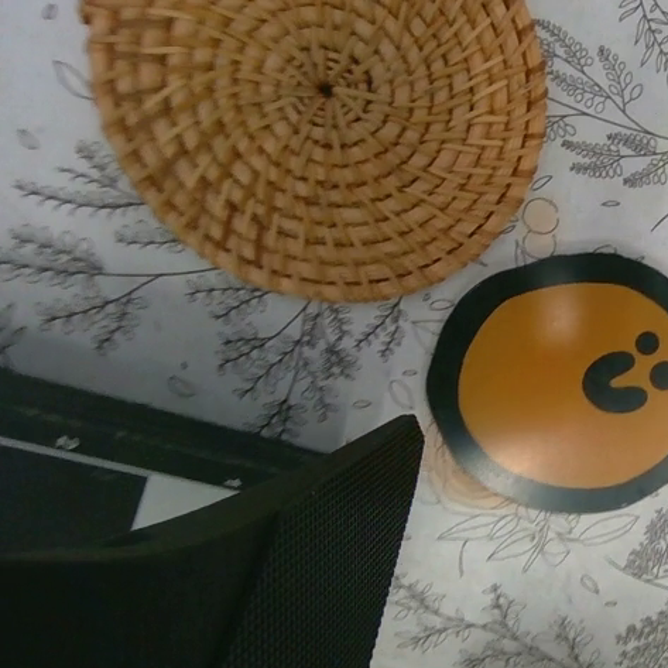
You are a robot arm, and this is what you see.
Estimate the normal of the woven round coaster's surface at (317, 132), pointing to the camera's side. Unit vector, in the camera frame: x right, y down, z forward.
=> x=-0.16, y=0.19, z=-0.97
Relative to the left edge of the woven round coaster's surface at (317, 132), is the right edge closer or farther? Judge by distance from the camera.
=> closer
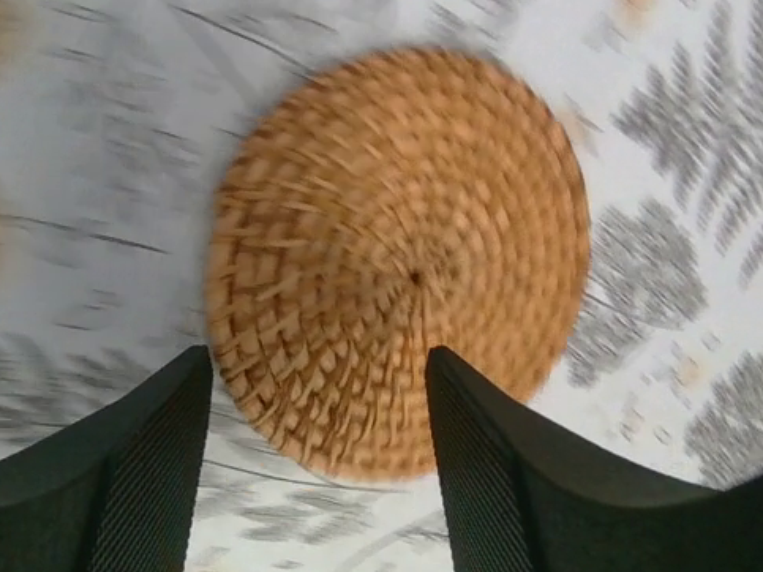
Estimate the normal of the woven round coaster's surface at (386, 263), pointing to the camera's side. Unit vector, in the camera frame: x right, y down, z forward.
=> x=0.46, y=0.19, z=-0.87
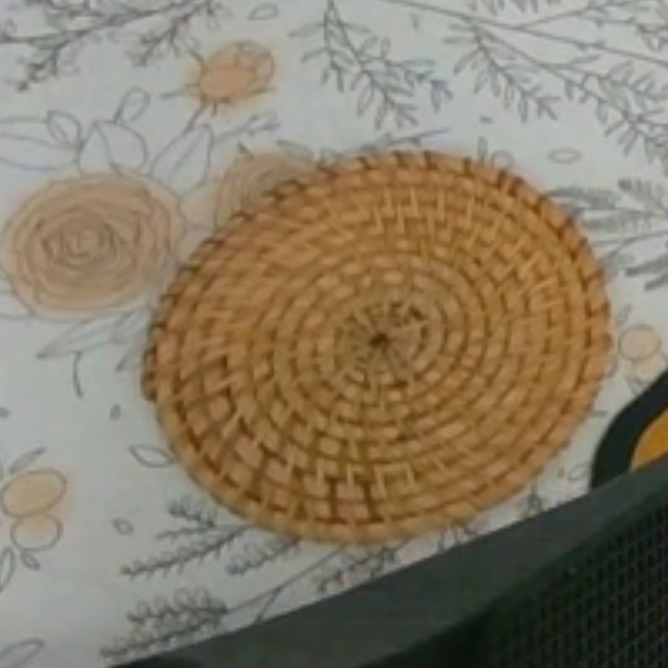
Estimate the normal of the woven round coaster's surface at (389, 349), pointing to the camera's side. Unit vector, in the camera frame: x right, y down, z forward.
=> x=-0.26, y=-0.32, z=-0.91
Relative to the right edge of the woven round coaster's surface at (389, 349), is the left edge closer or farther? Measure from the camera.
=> farther
